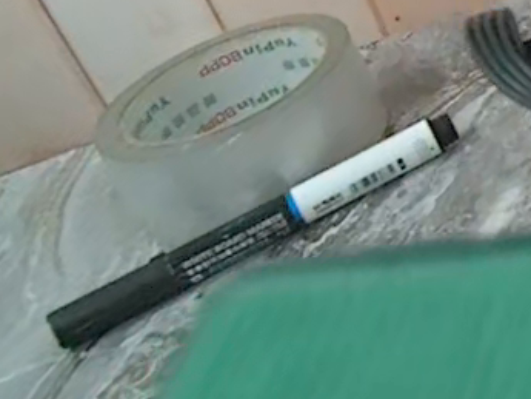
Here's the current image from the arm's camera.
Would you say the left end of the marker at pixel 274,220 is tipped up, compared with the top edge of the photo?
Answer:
No
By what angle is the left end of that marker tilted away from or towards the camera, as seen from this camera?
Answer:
Away by 6 degrees
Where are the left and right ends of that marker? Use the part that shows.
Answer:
54,335 and 453,126
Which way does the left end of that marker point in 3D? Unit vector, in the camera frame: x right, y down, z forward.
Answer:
(-0.88, 0.46, 0.10)
